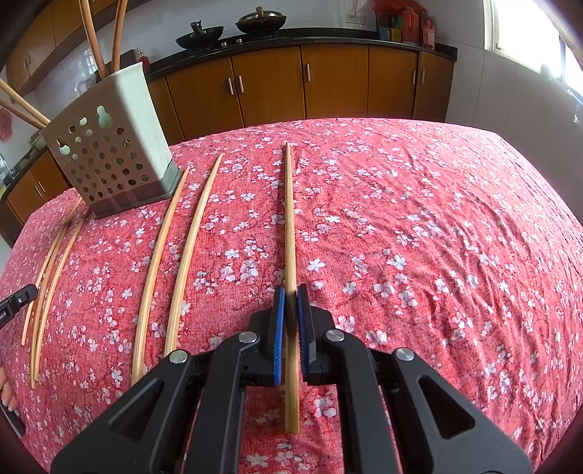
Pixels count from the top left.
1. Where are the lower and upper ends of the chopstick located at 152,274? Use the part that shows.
136,386 and 189,166
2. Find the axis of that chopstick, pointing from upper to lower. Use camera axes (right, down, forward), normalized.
x=0.12, y=0.75, z=-0.65
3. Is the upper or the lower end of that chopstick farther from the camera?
Upper.
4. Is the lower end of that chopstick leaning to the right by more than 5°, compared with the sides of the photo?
No.
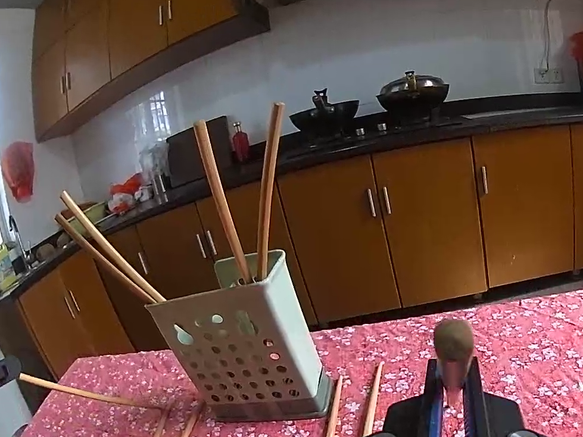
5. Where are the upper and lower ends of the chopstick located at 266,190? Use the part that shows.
278,102 and 262,280
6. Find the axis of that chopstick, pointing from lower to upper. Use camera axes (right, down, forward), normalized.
x=0.09, y=-0.88, z=-0.47
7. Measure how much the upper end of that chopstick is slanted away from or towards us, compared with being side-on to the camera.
Towards by 25°.
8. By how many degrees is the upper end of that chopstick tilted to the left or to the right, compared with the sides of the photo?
Right by 5°.
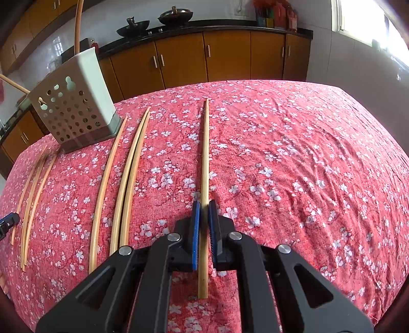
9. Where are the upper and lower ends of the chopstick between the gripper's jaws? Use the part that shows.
206,98 and 202,298
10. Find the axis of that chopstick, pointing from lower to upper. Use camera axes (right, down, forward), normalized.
x=0.02, y=-0.76, z=0.65
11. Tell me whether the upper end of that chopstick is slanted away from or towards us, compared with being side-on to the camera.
Away.
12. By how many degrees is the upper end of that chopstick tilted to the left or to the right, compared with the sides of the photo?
Right by 1°.
